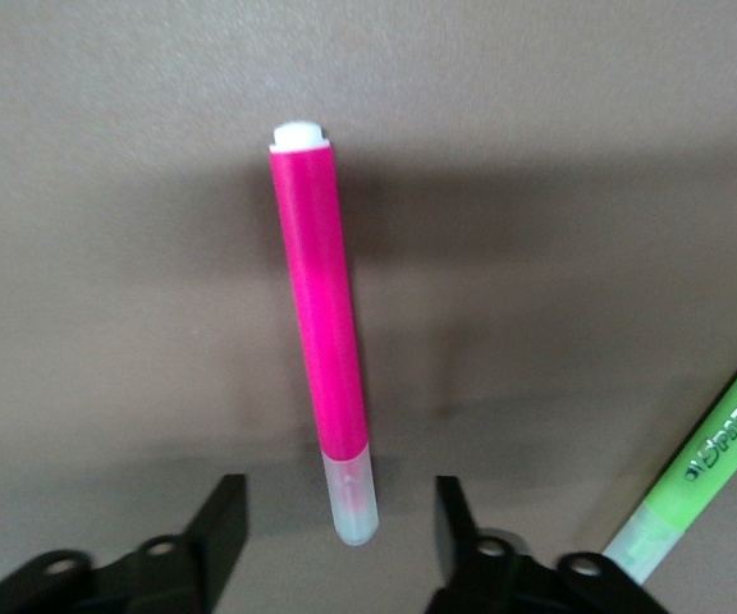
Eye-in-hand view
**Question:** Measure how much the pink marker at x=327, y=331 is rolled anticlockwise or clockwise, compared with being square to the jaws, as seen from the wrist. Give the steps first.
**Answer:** Ends: lower x=360, y=544; upper x=295, y=121
Axis, upper to lower (right, down, forward): [0.10, 0.91, 0.40]
Fingers: [0.01, -0.08, 1.00]
Result: Anticlockwise by 5 degrees

